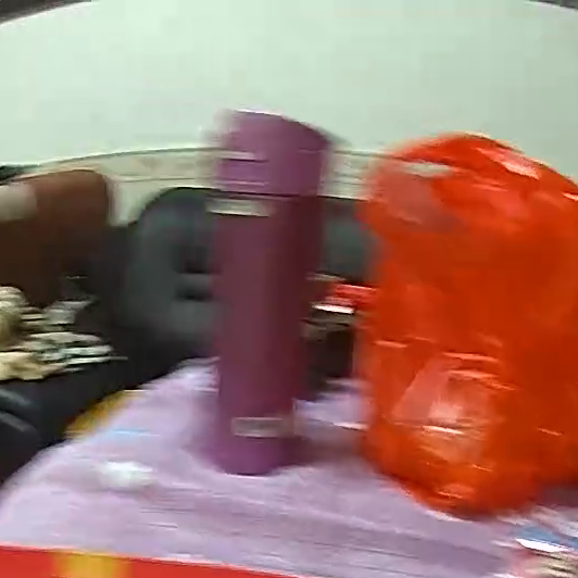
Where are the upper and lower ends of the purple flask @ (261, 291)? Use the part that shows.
(274, 112) and (256, 475)

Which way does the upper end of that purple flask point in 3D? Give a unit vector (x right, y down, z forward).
(0.04, -0.98, -0.19)

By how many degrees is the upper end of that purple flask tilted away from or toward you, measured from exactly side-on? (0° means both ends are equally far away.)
toward by 12 degrees

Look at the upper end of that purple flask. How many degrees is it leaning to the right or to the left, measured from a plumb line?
left by 4 degrees

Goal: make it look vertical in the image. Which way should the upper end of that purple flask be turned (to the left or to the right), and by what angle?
turn it left by 3 degrees

